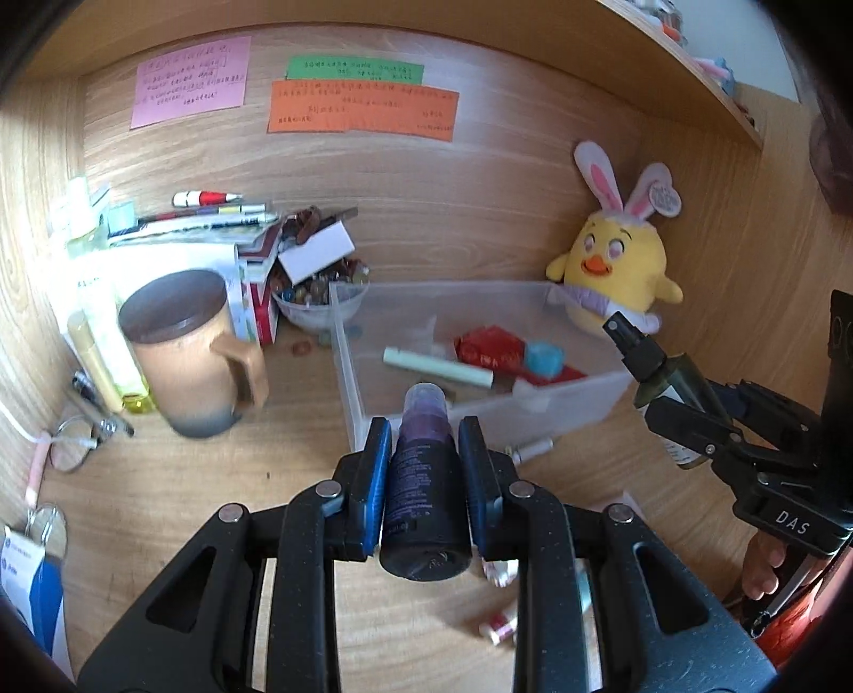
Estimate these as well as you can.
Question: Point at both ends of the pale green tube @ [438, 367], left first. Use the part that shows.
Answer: [383, 354] and [493, 380]

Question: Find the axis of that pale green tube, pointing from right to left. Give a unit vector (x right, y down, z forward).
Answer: [-0.97, -0.23, 0.08]

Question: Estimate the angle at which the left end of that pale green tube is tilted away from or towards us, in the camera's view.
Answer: 2 degrees away

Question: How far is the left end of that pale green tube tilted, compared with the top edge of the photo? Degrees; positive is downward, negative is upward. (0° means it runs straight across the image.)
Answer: -13

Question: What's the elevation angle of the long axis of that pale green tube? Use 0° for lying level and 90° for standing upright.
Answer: 0 degrees

